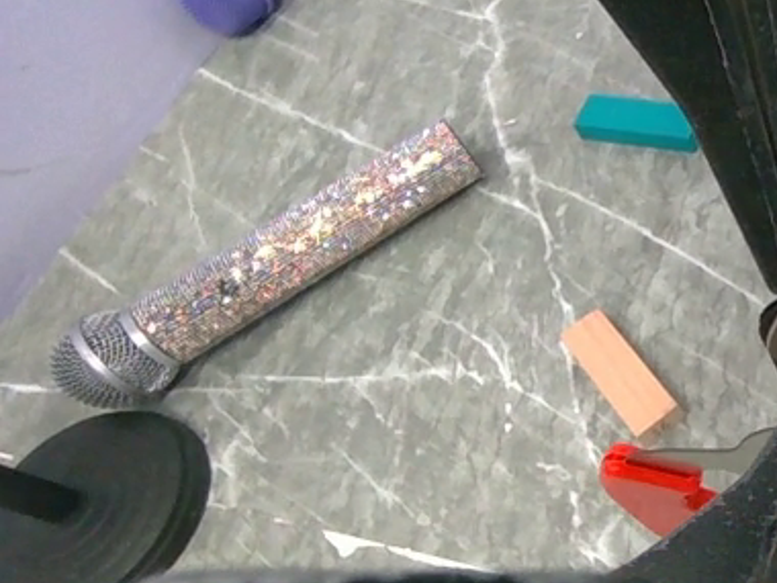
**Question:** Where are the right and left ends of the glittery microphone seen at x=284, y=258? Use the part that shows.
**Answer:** x=463, y=145 and x=68, y=395

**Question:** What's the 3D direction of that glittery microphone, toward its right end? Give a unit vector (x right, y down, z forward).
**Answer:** x=0.79, y=-0.60, z=-0.09

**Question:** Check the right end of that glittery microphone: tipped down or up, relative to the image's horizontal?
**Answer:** Up

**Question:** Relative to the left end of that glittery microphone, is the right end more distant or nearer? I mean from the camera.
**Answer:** Nearer

